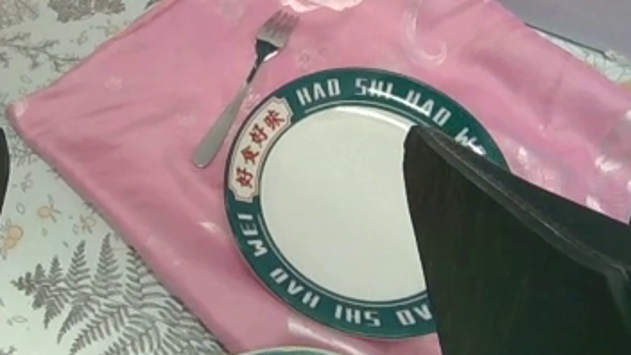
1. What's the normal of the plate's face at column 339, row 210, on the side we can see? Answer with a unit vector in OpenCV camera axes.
[0.14, -0.44, -0.89]
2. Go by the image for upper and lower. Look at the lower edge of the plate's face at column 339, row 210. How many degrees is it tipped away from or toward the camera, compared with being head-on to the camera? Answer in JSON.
{"direction": "toward", "degrees": 24}
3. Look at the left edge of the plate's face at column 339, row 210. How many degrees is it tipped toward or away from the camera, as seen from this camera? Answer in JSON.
{"direction": "toward", "degrees": 10}
